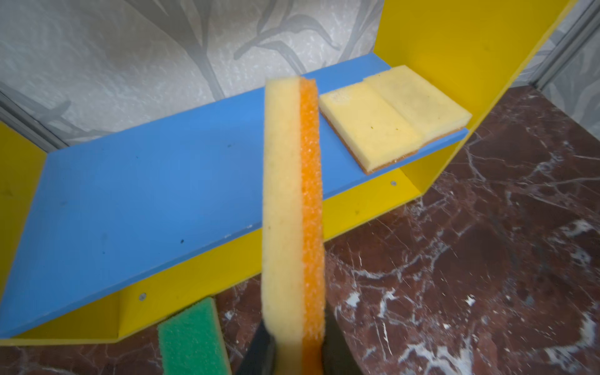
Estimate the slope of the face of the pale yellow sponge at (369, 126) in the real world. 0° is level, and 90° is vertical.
2 deg.
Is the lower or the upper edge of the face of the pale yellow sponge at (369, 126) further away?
The upper edge.
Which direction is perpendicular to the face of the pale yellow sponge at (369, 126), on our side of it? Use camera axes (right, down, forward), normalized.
[-0.02, -0.54, -0.84]
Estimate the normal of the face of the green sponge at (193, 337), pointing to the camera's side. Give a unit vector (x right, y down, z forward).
[-0.03, -0.56, -0.83]
